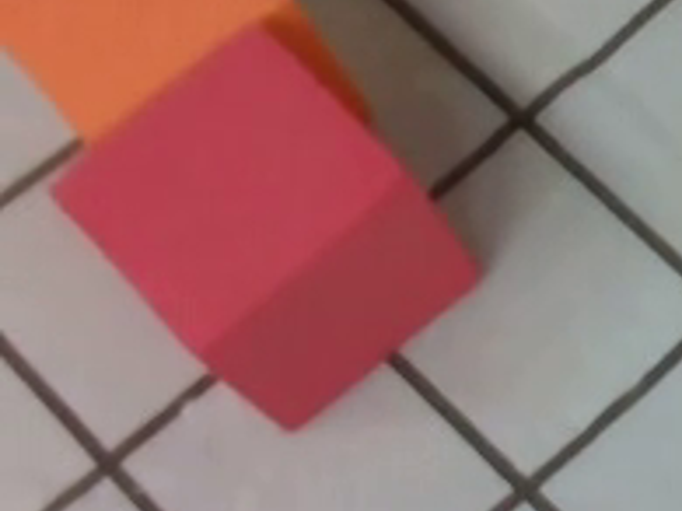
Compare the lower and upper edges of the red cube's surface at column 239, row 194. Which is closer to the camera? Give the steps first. Normal (right, down, forward): (-0.35, -0.34, -0.87)
Result: Lower
